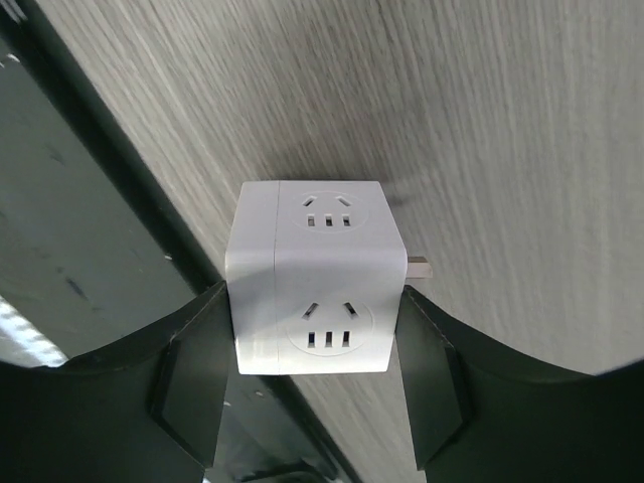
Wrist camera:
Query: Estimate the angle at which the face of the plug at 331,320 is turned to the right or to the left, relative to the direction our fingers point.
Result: Right by 5°.
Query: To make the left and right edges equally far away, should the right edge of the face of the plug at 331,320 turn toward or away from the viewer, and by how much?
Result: Turn it toward the viewer by 7°.
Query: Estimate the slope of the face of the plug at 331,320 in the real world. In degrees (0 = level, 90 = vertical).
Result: 5°.
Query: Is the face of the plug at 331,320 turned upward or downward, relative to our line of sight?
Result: Down.
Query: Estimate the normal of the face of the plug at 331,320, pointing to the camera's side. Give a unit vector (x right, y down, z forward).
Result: [0.07, 0.51, -0.86]
